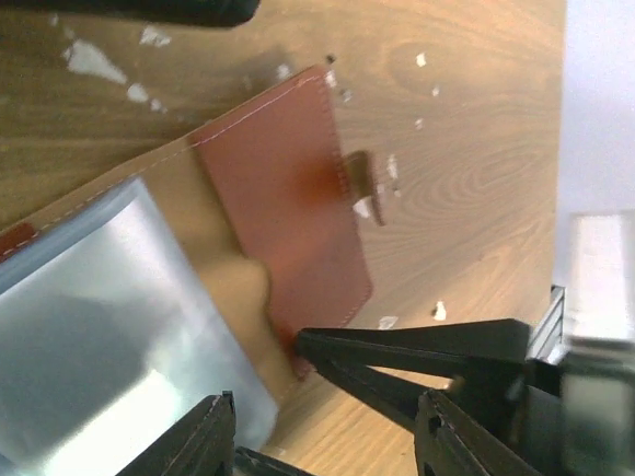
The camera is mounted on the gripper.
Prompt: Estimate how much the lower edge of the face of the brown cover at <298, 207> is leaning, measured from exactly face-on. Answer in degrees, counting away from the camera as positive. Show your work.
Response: Normal (right, down, forward): (0.77, 0.07, -0.63)
Result: 2

